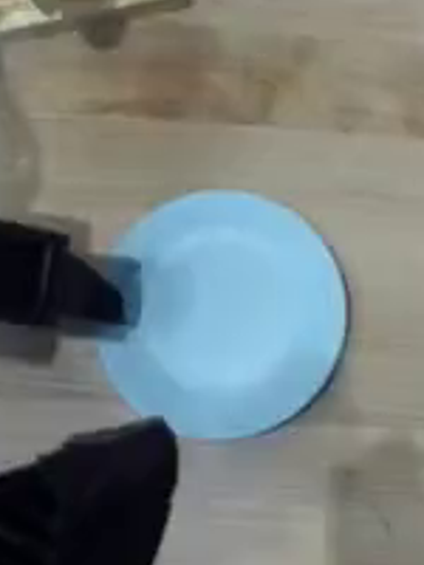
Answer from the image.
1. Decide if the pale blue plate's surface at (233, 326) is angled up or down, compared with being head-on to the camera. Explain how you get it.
Normal (right, down, forward): [-0.21, -0.18, -0.96]
Result: Up
